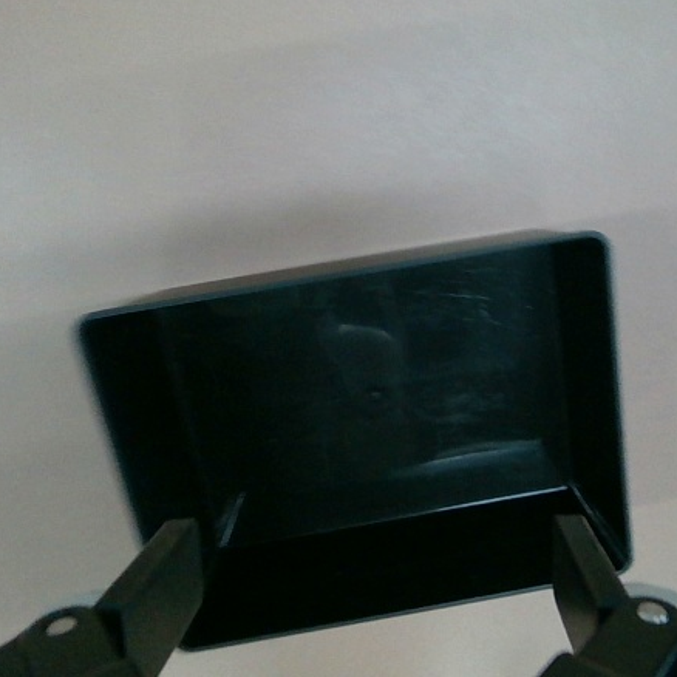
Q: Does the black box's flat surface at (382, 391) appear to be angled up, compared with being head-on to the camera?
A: No.
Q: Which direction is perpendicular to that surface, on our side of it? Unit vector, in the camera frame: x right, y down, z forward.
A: (-0.06, 0.24, -0.97)
